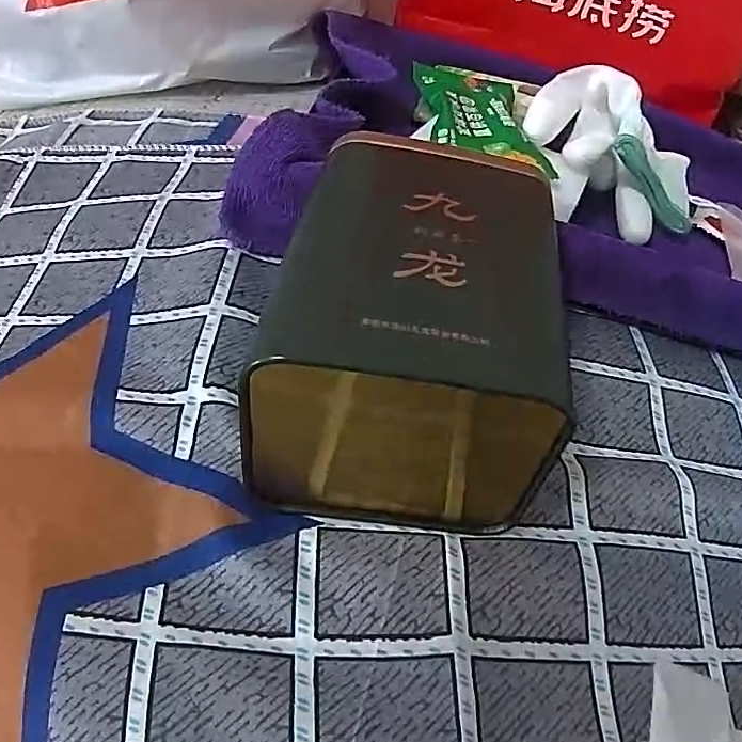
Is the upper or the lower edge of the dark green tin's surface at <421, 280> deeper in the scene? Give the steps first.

Normal (right, down, forward): x=0.12, y=-0.68, z=-0.72
Result: Upper

